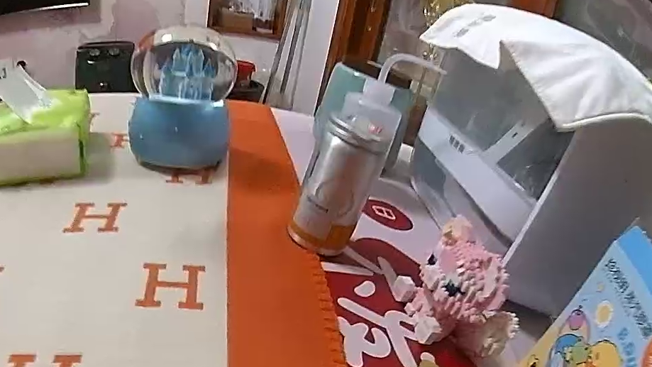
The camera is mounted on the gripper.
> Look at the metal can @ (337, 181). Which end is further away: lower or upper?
The lower end.
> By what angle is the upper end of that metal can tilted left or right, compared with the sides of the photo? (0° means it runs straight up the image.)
21 degrees right.
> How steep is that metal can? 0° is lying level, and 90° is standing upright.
85 degrees.
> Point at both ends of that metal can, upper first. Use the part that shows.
(362, 113) and (310, 250)
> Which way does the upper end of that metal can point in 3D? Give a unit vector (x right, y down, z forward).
(0.34, -0.88, -0.33)
